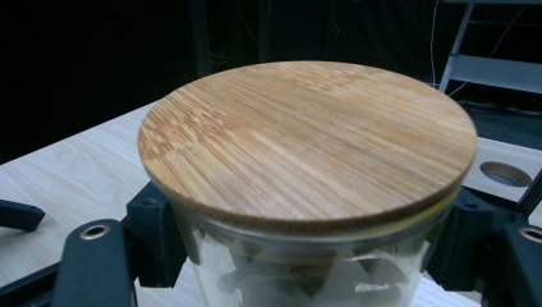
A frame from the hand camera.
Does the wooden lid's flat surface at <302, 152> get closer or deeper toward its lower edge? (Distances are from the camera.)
Closer
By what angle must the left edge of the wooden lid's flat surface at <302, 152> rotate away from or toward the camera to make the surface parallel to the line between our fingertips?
Turn it toward the camera by 3 deg
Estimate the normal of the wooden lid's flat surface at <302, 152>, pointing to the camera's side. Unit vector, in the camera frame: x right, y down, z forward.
x=-0.05, y=-0.80, z=-0.60
